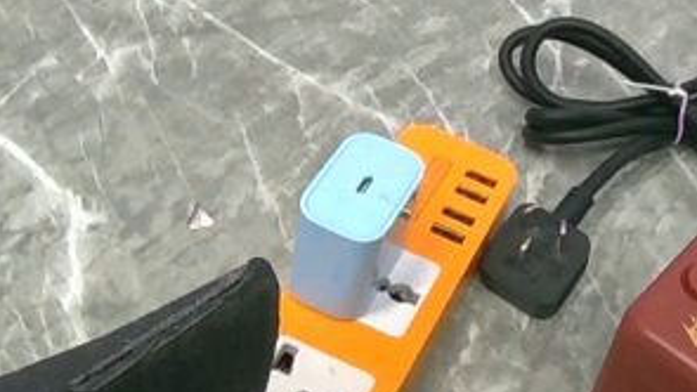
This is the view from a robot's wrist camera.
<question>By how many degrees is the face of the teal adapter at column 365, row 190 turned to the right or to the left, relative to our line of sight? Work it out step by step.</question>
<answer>Normal (right, down, forward): x=0.09, y=-0.65, z=-0.76
Result: Right by 8 degrees.</answer>
